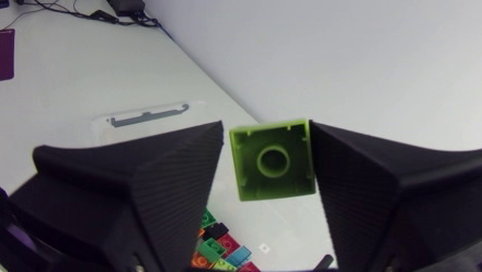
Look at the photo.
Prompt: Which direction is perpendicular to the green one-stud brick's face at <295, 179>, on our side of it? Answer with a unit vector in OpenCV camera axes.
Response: (-0.14, 0.21, -0.97)

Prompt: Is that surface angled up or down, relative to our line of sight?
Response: Down.

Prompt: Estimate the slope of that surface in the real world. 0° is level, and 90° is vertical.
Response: 64°.

